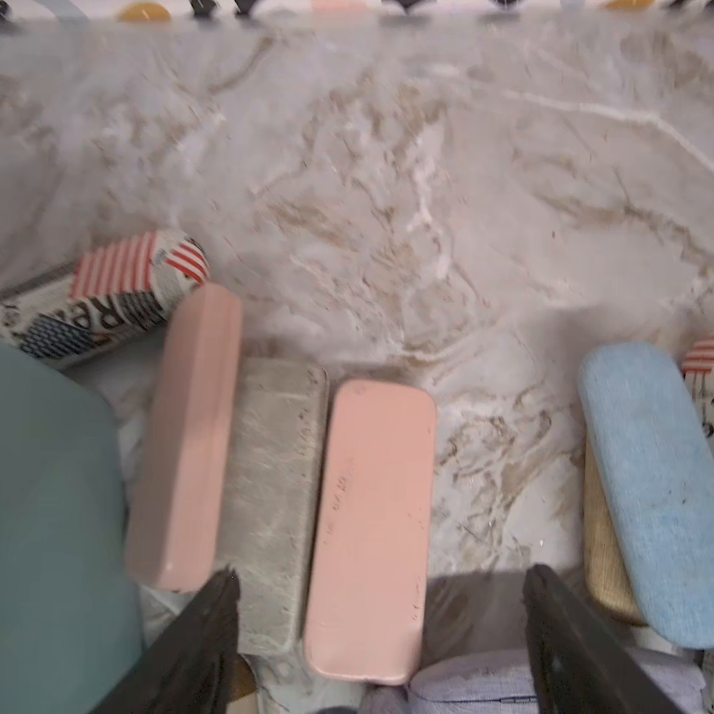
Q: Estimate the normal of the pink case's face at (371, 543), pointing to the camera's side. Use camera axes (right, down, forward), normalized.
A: [0.03, -0.25, -0.97]
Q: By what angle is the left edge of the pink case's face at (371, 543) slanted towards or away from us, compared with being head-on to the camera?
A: towards by 4°
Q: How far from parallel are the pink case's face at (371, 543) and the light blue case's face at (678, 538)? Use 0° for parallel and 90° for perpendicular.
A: 11°
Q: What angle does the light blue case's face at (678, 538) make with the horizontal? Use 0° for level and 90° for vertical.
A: 10°
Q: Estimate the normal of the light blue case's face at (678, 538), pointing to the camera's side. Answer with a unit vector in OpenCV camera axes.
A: [-0.15, -0.19, -0.97]
